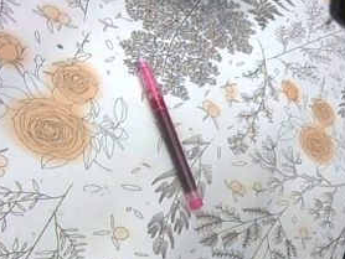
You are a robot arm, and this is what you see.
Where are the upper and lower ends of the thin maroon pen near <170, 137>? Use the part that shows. <140, 58> and <198, 209>
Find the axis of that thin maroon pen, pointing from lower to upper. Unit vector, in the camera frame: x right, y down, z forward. [-0.29, -0.88, 0.38]
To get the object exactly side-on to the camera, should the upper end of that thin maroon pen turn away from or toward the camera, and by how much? turn it toward the camera by 22°
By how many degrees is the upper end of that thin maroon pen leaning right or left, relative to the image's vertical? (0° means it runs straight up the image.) left by 21°
